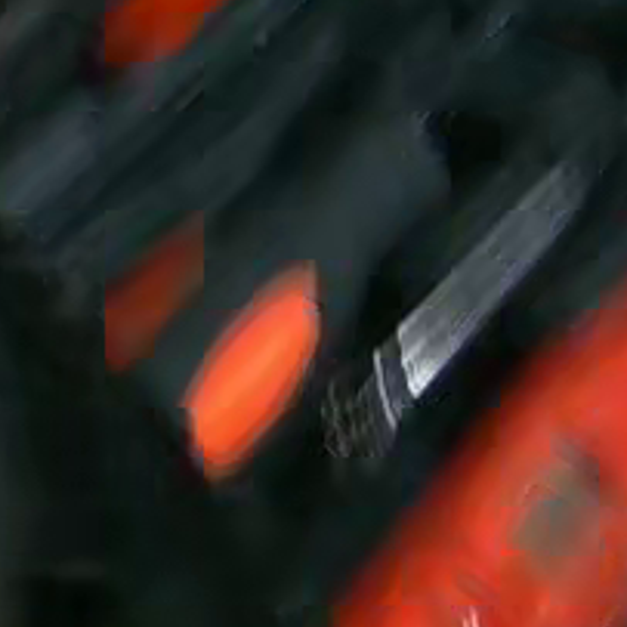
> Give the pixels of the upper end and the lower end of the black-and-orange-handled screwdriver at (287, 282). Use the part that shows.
(410, 111) and (169, 445)
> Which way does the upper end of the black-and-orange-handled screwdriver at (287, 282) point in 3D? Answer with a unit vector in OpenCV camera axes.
[0.41, -0.64, 0.65]
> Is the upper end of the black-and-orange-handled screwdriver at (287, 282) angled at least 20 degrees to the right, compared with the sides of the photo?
yes
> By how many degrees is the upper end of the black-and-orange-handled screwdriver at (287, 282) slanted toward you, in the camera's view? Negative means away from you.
-42
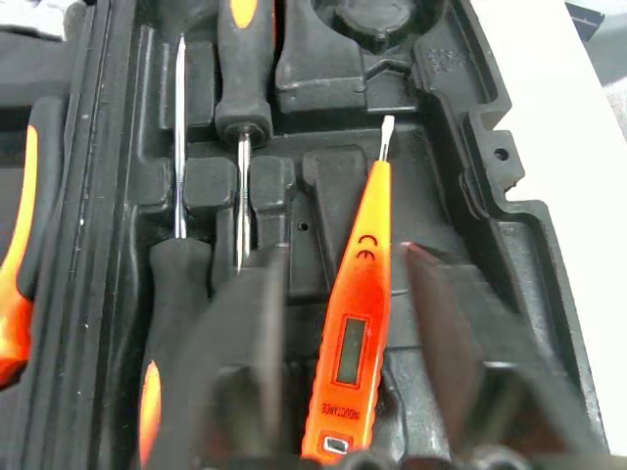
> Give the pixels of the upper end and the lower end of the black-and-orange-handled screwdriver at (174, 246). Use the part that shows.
(188, 38) and (162, 463)
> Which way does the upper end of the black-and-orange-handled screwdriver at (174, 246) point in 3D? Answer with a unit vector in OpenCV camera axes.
[-0.09, -0.91, 0.40]
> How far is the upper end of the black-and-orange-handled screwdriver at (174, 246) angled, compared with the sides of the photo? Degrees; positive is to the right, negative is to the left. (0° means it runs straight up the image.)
3
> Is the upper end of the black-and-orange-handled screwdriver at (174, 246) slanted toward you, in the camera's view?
no
